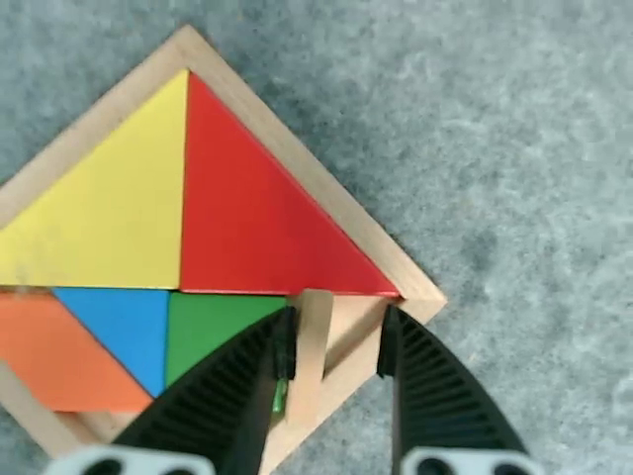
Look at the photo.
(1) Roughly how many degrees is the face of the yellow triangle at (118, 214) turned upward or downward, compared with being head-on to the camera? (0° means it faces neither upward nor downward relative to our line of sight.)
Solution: 6 deg up
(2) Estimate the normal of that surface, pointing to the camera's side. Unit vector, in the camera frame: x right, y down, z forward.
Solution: (0.01, -0.05, -1.00)
